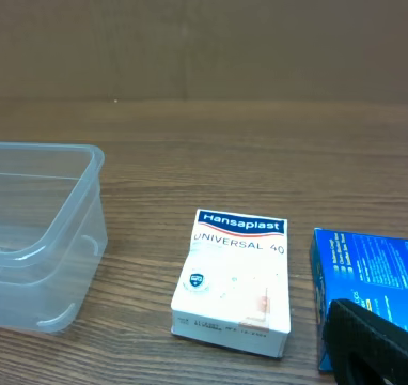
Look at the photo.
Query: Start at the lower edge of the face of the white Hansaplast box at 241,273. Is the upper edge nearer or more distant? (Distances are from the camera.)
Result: more distant
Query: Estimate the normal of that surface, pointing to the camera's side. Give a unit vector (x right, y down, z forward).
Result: (0.02, -0.79, -0.62)
